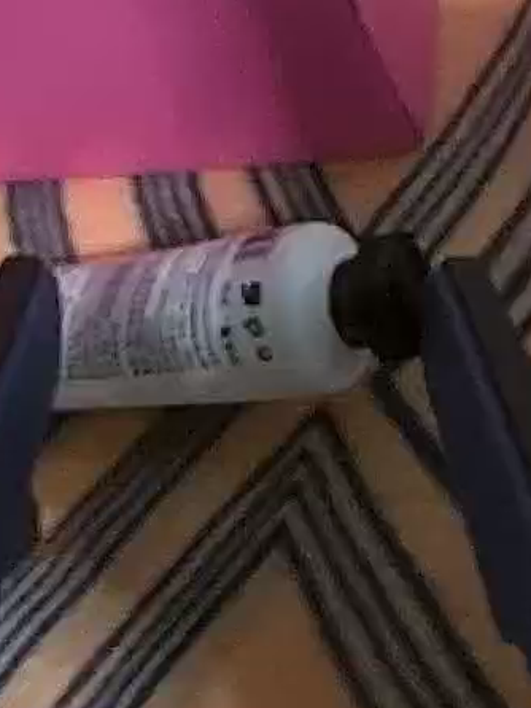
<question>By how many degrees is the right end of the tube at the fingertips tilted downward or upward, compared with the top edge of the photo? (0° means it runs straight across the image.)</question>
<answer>7 degrees up.</answer>
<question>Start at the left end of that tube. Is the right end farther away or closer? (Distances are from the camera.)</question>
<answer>Closer.</answer>
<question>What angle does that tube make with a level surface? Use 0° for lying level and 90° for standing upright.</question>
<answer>4 degrees.</answer>
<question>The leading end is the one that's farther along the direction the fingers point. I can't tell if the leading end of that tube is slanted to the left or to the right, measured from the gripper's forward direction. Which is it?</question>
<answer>Left.</answer>
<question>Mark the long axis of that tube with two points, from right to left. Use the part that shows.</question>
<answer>431,297 and 46,343</answer>
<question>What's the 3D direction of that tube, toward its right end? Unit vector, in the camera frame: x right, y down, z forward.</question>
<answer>[0.88, -0.09, -0.46]</answer>
